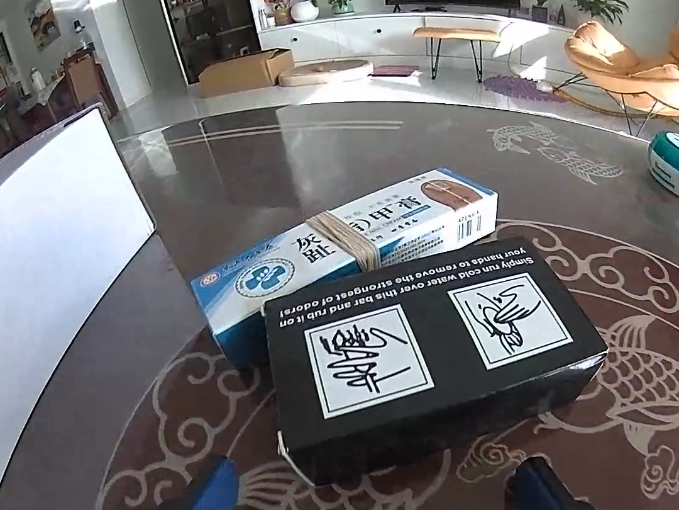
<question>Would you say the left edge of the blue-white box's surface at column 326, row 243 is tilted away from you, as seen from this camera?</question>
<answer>yes</answer>
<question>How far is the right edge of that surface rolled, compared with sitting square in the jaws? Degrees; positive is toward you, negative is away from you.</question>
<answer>7</answer>
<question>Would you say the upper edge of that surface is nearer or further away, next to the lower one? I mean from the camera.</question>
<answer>further away</answer>
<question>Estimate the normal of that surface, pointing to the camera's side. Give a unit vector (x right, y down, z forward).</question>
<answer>x=-0.18, y=-0.80, z=-0.57</answer>
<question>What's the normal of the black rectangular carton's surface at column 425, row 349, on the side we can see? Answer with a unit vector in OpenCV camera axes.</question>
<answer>x=-0.14, y=-0.75, z=-0.65</answer>
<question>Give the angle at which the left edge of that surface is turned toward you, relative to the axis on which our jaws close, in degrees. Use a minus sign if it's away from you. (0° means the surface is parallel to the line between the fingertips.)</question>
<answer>-5</answer>
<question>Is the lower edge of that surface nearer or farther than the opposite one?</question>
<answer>nearer</answer>
